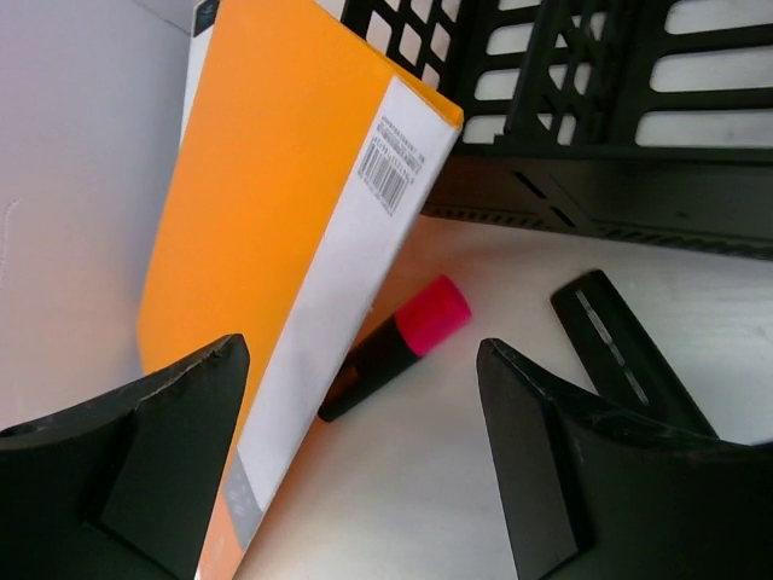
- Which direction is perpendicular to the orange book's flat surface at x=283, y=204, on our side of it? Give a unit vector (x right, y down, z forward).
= x=-0.78, y=-0.02, z=-0.62
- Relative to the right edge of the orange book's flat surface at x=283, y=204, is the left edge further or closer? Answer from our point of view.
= further
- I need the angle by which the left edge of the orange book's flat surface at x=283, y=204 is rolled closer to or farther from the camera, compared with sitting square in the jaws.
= farther by 52 degrees
